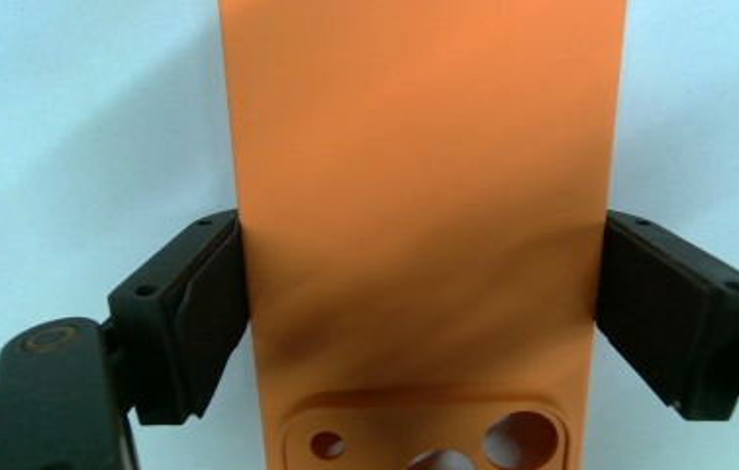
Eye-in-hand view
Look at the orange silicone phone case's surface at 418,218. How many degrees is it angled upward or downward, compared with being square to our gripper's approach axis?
3° up
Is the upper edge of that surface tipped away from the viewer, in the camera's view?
Nope
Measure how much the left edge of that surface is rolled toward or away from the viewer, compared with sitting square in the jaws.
1° toward
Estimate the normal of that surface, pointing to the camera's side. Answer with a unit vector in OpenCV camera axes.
x=-0.03, y=0.24, z=-0.97
